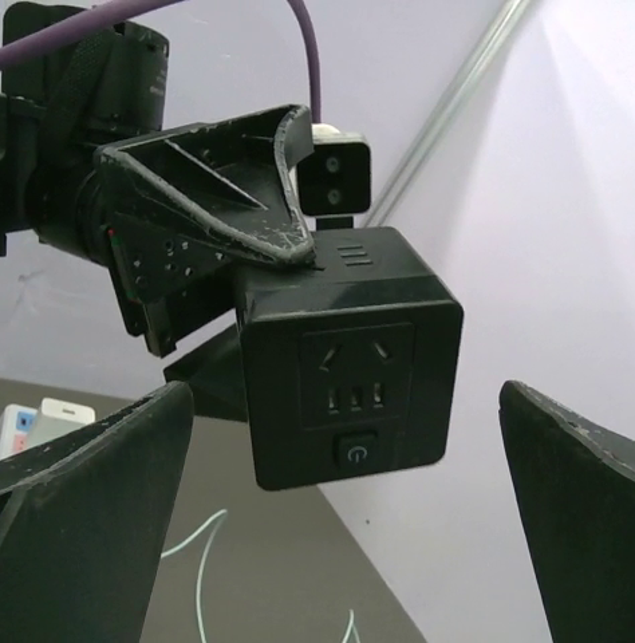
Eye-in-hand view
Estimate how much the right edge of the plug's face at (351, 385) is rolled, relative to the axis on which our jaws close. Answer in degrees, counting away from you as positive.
14
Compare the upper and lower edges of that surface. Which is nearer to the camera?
upper
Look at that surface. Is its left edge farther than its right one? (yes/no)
no
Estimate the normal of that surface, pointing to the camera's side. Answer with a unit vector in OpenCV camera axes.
x=0.19, y=0.42, z=-0.89
